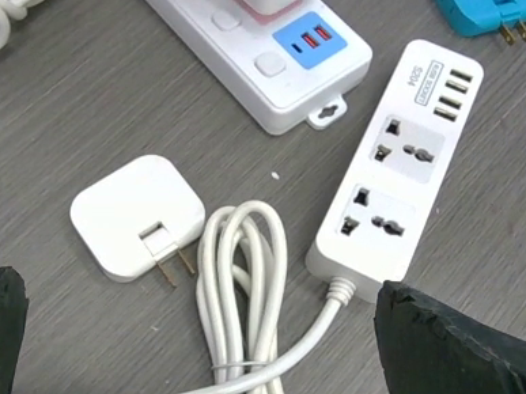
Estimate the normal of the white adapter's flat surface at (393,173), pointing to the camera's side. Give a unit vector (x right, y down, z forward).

x=0.09, y=-0.44, z=-0.89

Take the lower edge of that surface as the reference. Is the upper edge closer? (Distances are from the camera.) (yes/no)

no

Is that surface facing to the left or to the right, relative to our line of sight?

right

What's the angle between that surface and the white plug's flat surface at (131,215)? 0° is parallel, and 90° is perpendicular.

2 deg

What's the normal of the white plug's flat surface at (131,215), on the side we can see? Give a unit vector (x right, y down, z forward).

x=0.12, y=-0.41, z=-0.90

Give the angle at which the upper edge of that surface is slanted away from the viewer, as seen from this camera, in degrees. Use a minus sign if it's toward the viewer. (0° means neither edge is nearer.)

23

